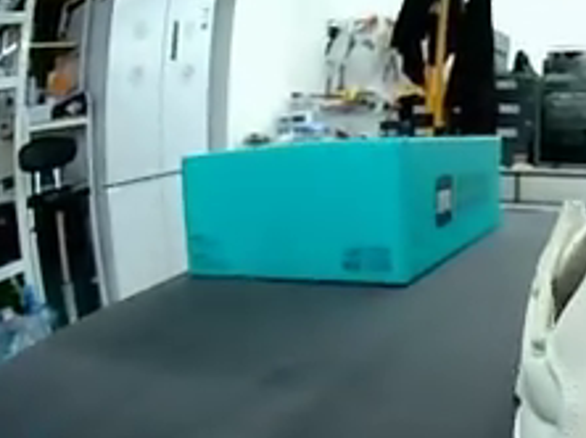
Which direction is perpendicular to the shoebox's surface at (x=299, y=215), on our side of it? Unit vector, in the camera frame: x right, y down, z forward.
x=-0.56, y=0.16, z=-0.81

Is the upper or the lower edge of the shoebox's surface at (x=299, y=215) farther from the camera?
Lower

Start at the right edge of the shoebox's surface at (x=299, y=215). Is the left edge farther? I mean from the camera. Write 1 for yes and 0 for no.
1

